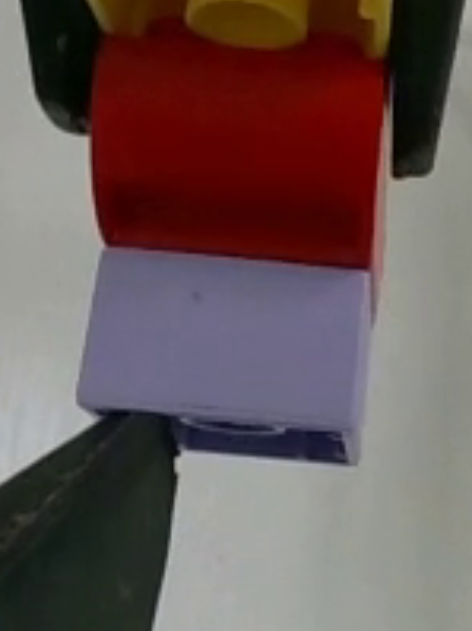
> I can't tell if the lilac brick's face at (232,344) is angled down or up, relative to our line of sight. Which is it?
up
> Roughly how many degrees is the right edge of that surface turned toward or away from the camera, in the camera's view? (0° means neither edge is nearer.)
9° toward
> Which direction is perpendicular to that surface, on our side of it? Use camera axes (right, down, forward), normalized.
[-0.15, -0.22, -0.96]
